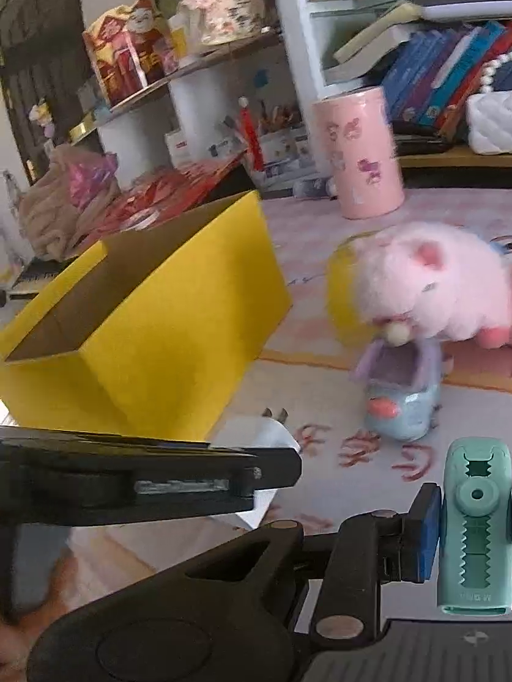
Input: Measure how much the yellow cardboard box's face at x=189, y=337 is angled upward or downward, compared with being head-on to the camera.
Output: up by 3°
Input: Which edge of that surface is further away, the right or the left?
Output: right
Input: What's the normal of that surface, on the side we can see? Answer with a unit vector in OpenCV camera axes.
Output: x=0.80, y=-0.03, z=-0.60
